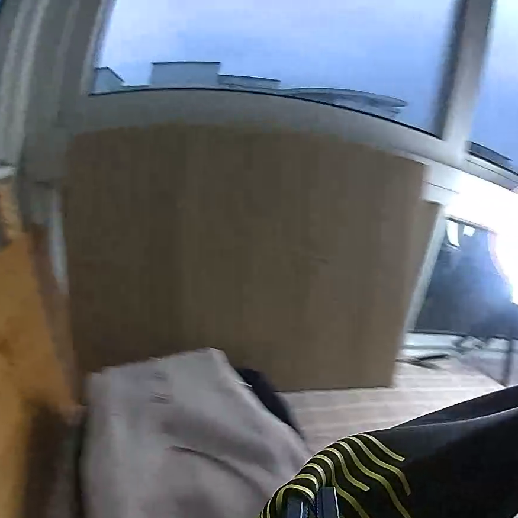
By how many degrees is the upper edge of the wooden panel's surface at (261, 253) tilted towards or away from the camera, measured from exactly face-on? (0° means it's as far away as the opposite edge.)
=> 5° towards
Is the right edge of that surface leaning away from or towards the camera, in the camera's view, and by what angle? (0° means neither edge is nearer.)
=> 10° away
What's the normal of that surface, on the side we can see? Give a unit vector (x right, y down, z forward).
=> [0.16, 0.11, -0.98]
